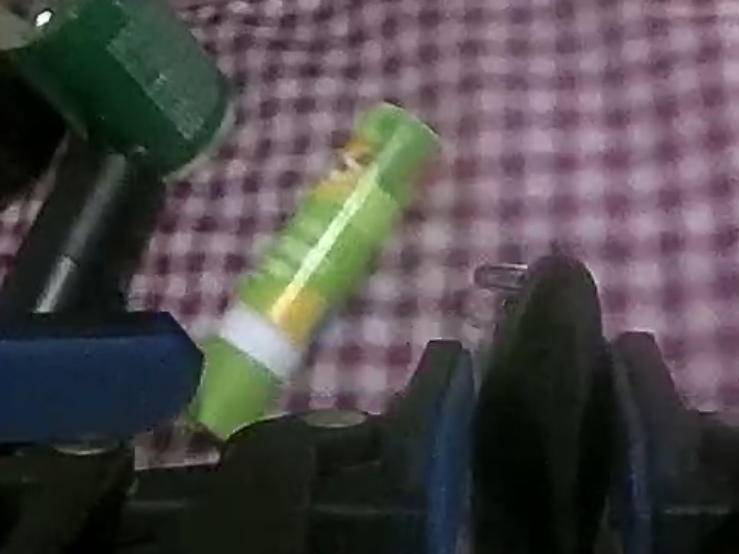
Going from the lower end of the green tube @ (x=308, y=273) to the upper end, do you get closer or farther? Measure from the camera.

Farther.

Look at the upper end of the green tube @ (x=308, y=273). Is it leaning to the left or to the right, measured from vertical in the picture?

Right.

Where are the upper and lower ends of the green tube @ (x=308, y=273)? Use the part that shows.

(x=412, y=113) and (x=207, y=434)

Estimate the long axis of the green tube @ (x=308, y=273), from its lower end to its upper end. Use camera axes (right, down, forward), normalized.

[0.52, -0.83, 0.19]

